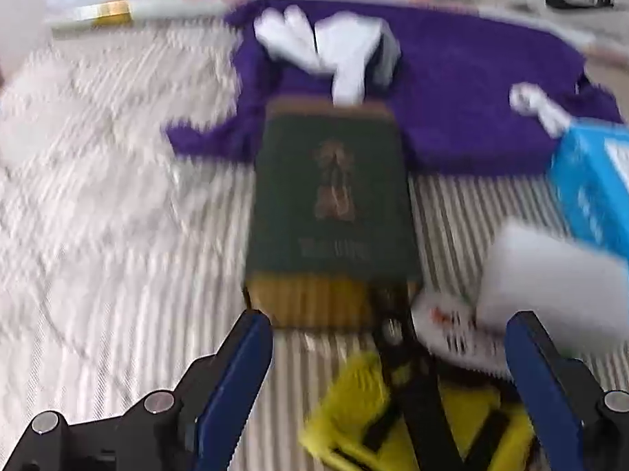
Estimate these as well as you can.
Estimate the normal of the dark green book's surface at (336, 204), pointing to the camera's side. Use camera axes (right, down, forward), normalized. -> x=0.03, y=-0.57, z=-0.82
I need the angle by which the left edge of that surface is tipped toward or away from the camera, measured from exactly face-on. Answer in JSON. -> {"direction": "toward", "degrees": 5}
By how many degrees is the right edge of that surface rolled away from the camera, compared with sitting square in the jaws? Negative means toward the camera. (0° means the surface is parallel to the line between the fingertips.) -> 9
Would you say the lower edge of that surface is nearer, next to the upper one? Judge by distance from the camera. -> yes
